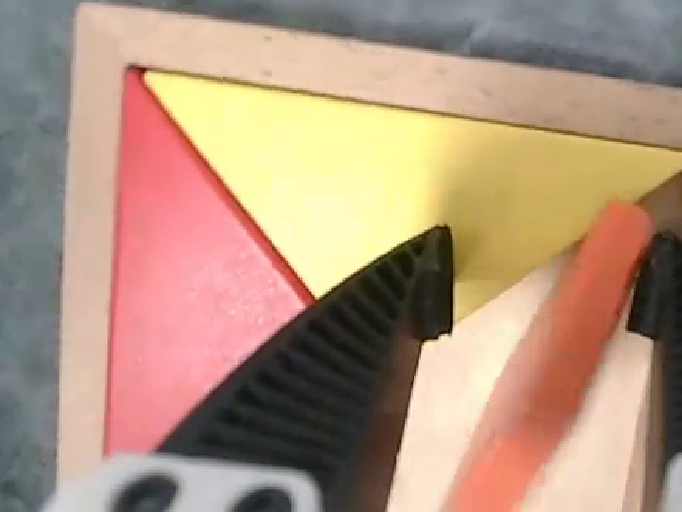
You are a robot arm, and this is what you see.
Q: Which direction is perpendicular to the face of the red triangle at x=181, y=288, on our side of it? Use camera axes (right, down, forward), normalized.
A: [-0.30, 0.32, -0.90]
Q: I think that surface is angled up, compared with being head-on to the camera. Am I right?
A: No
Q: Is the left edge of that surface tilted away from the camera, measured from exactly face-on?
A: Yes
